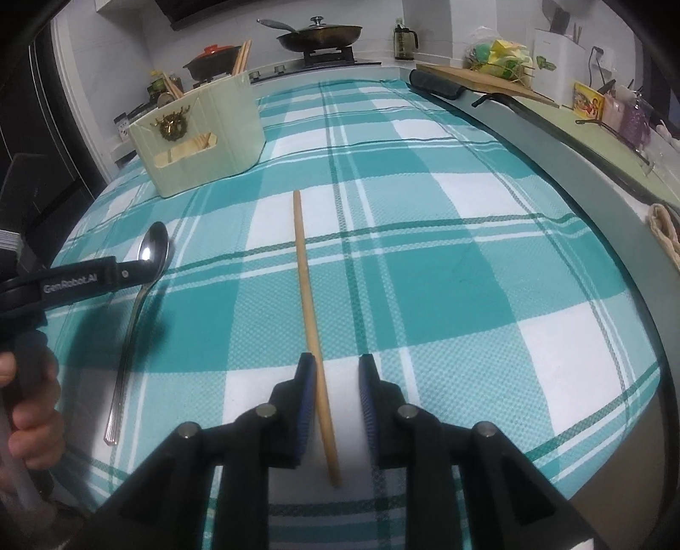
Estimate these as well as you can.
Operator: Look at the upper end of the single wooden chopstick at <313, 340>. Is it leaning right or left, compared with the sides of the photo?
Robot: Left.
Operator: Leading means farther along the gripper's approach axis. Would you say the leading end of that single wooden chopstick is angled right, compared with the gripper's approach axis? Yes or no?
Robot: No.
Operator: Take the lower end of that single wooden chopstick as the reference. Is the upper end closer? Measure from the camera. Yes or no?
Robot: No.
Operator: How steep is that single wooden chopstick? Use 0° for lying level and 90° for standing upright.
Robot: 1°.
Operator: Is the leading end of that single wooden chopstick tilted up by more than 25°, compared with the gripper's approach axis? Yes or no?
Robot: Yes.
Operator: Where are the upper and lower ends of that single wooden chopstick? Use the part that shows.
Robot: <294, 190> and <338, 487>
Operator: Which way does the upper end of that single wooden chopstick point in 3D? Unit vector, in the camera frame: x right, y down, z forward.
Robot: (-0.18, -0.73, 0.65)
